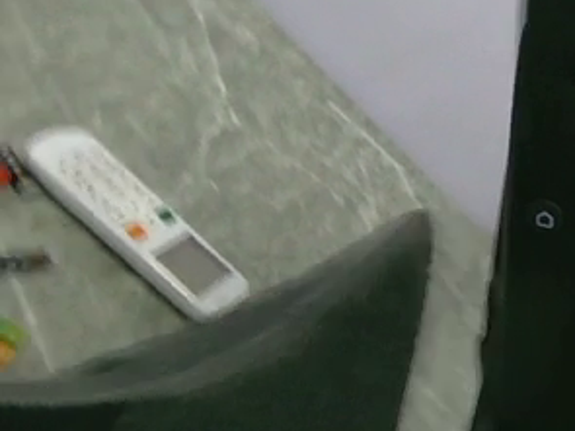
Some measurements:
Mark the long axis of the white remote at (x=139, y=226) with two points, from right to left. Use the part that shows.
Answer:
(x=230, y=310) and (x=38, y=133)
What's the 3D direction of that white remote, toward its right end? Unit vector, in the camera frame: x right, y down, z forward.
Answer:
[0.69, 0.72, -0.06]
